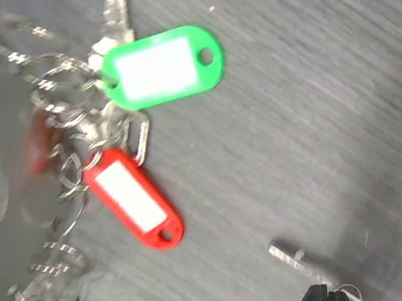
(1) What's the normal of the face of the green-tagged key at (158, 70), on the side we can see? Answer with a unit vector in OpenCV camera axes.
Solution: x=-0.46, y=0.18, z=-0.87
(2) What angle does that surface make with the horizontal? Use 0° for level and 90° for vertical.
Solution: 1°
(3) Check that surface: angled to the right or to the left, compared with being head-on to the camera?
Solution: to the left
